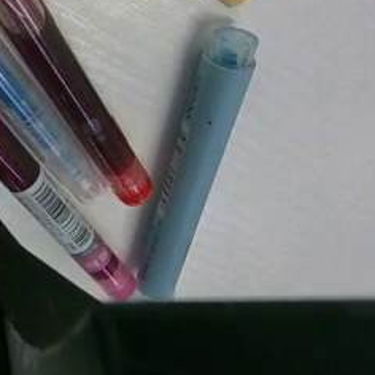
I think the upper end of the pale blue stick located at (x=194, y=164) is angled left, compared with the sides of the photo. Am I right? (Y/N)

N

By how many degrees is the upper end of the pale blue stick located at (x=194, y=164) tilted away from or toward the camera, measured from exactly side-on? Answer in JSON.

{"direction": "toward", "degrees": 38}

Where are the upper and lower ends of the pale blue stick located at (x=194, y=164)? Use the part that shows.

(x=240, y=27) and (x=148, y=297)

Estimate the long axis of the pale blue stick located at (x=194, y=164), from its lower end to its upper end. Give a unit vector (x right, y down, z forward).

[0.25, -0.75, -0.62]

